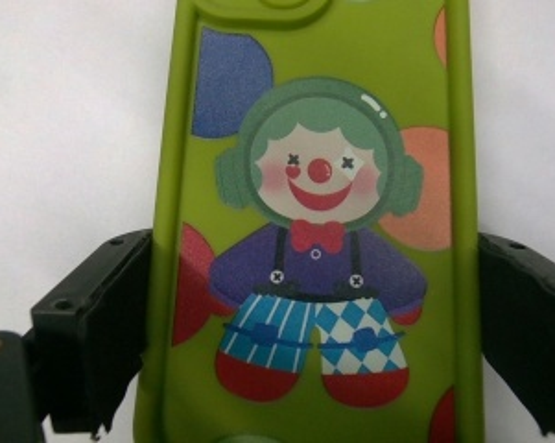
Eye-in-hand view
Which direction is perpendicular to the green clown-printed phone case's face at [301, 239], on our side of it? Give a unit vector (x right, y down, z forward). x=0.00, y=-0.17, z=-0.99
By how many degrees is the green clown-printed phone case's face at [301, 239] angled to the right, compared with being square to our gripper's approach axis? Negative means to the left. -2
